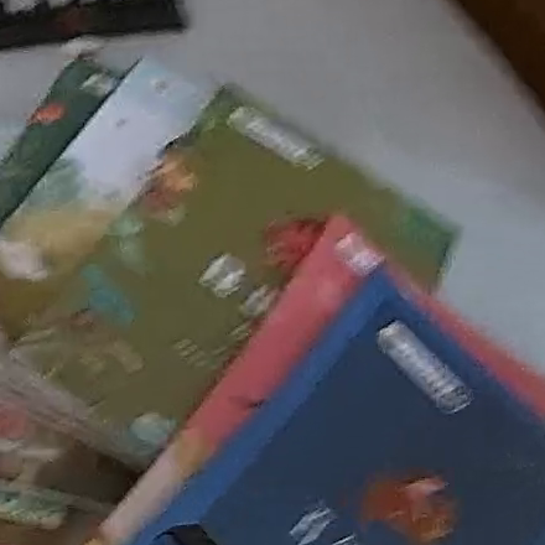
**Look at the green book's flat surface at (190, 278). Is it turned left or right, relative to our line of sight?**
Right

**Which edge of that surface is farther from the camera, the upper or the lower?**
The upper edge

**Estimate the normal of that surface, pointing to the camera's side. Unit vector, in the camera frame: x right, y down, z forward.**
(0.31, -0.54, -0.78)

